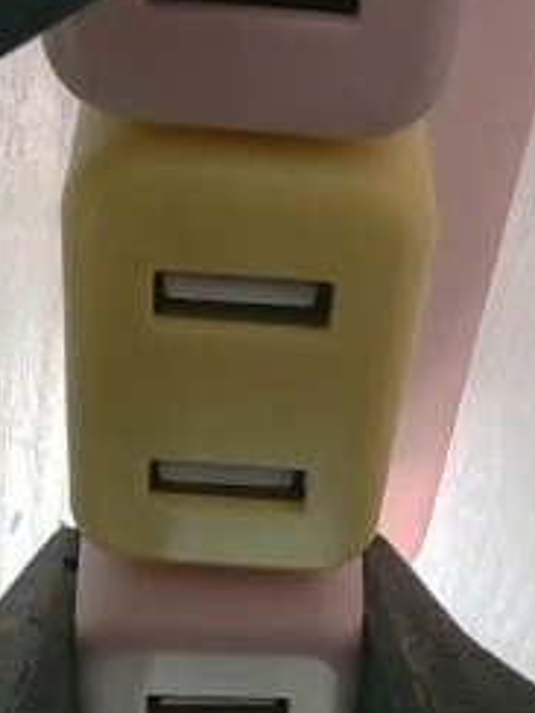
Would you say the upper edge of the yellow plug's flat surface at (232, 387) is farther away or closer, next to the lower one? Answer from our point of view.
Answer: Closer
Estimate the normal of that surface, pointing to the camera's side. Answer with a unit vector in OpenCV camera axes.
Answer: (0.01, 0.61, -0.79)
